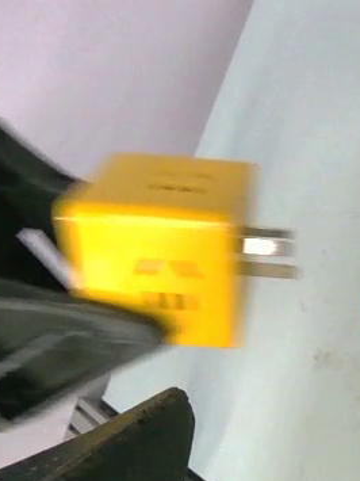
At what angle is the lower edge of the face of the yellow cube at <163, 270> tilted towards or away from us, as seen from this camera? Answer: Away by 25 degrees.
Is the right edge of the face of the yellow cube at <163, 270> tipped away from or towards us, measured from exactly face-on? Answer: Towards.
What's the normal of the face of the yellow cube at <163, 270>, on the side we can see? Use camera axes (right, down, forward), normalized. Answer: (-0.21, 0.36, -0.91)
